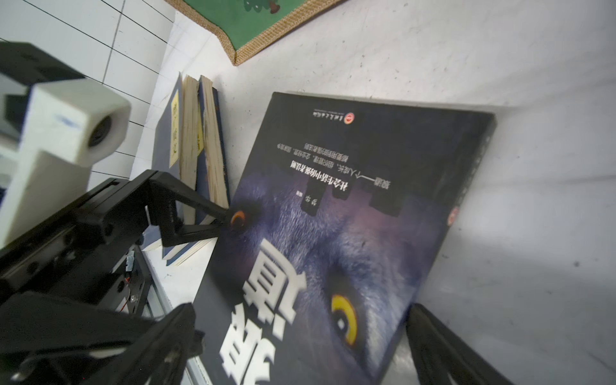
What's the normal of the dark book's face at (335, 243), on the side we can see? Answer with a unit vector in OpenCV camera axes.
(-0.59, -0.21, -0.78)

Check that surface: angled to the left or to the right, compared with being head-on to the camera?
Left

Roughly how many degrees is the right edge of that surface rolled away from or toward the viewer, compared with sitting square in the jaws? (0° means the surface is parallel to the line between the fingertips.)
Toward by 38°

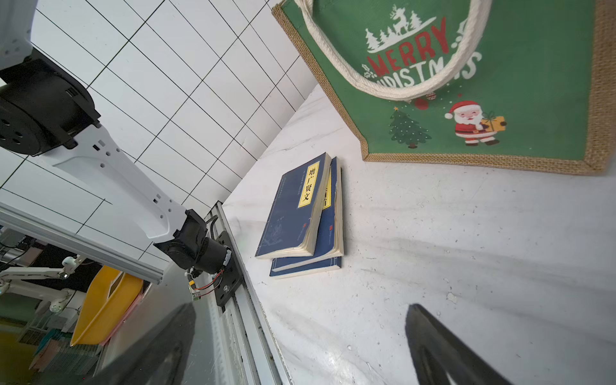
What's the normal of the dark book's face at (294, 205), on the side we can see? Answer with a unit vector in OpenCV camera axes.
(-0.66, -0.55, -0.52)

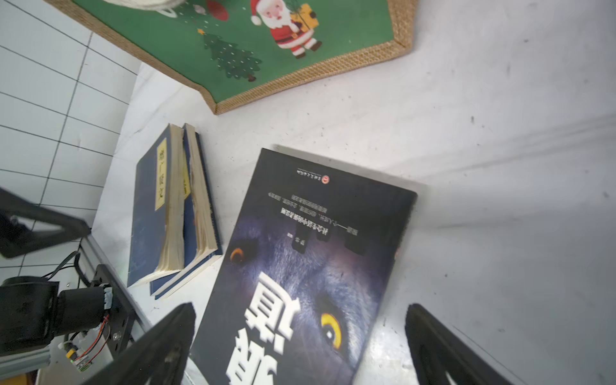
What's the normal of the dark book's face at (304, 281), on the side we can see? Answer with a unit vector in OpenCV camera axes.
(-0.51, -0.20, -0.84)

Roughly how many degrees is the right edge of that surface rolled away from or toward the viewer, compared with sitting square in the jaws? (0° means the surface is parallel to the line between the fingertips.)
Toward by 32°

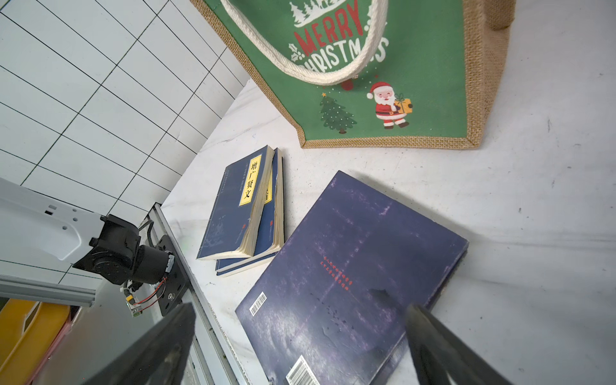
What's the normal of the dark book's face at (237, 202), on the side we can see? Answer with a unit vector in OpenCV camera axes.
(-0.58, -0.46, -0.67)

